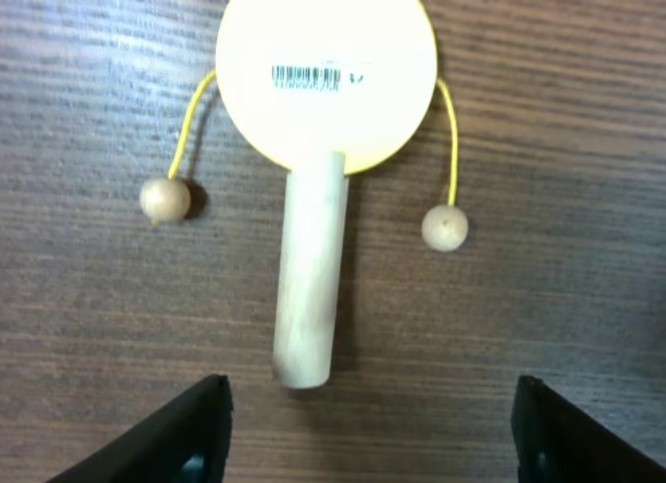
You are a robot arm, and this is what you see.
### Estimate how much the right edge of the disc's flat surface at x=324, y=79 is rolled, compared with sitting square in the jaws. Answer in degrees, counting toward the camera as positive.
-3

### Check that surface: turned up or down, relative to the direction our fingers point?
up

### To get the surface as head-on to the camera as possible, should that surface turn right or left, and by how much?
turn it right by 4°

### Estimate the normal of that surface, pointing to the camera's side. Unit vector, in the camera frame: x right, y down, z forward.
[-0.05, 0.20, -0.98]

